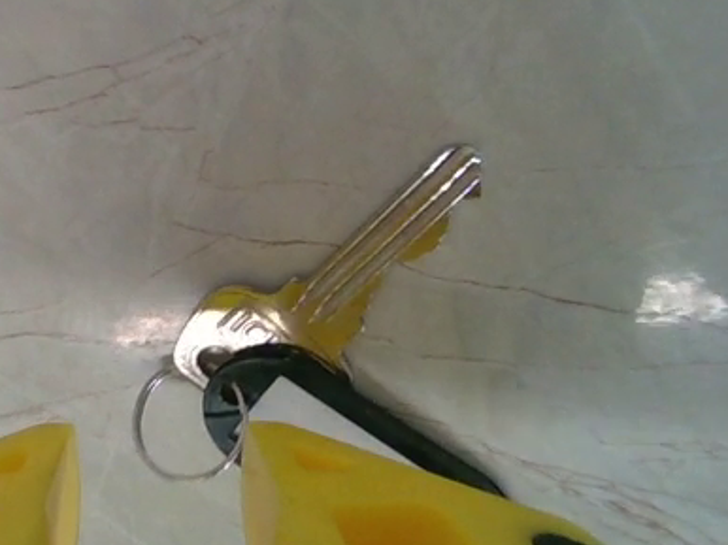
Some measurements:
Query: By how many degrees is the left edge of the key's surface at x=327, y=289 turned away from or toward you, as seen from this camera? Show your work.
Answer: Normal (right, down, forward): [-0.06, 0.43, -0.90]
Result: 7° away from me.
